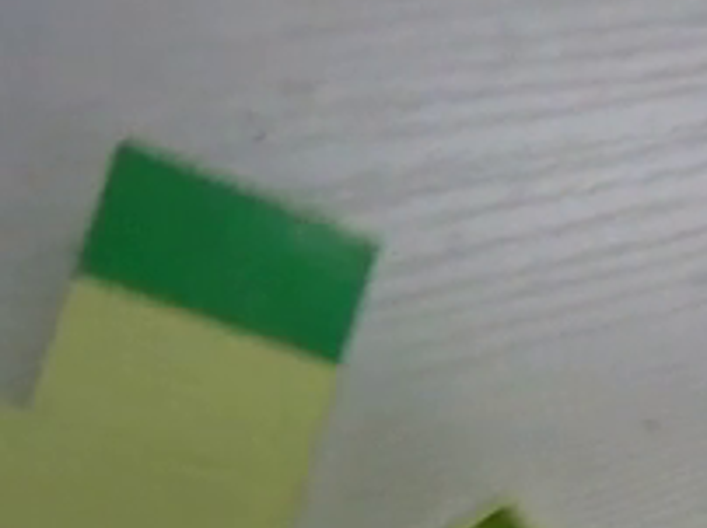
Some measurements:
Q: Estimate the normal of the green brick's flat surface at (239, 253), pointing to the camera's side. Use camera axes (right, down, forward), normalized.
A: x=0.04, y=-0.19, z=-0.98
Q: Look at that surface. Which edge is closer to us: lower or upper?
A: Lower.
